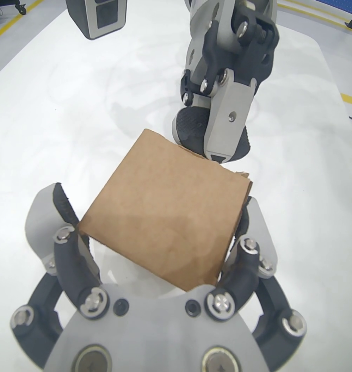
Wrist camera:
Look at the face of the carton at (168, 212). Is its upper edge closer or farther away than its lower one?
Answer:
farther away
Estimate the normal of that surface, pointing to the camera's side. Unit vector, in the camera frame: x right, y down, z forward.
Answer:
[0.15, -0.43, -0.89]
